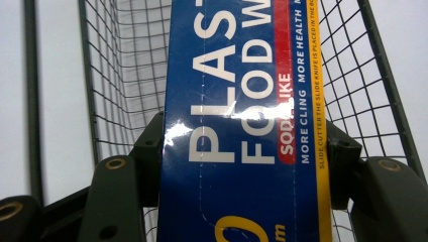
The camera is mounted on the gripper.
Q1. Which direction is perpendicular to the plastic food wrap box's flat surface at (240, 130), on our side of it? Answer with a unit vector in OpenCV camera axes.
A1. x=-0.08, y=-0.17, z=-0.98

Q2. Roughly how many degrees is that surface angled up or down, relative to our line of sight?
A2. 7 degrees up

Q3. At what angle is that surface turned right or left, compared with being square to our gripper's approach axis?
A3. 5 degrees left

